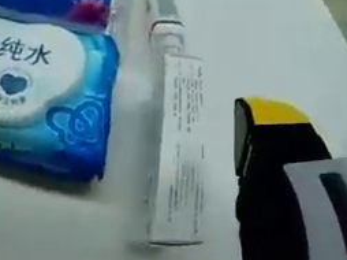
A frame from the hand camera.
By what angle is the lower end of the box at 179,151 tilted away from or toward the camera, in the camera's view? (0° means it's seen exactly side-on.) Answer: Toward the camera by 22 degrees
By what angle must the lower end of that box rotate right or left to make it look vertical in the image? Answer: Turn it right by 4 degrees
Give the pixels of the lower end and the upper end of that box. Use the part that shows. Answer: 169,245 and 181,53
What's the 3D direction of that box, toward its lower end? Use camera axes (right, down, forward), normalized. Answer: x=-0.02, y=0.91, z=-0.41
